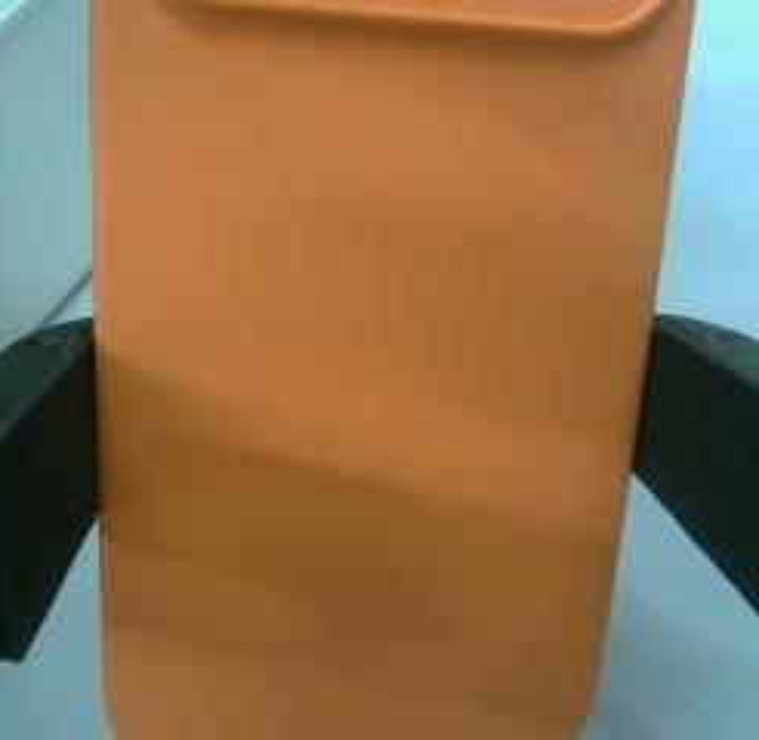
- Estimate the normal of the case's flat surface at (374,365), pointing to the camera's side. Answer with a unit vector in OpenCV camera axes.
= x=0.06, y=0.07, z=-1.00
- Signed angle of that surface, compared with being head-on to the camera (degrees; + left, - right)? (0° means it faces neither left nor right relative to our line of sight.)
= -3
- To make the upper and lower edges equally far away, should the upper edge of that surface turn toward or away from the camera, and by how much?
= turn it 4° away from the camera
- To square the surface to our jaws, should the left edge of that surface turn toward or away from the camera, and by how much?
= turn it 2° toward the camera
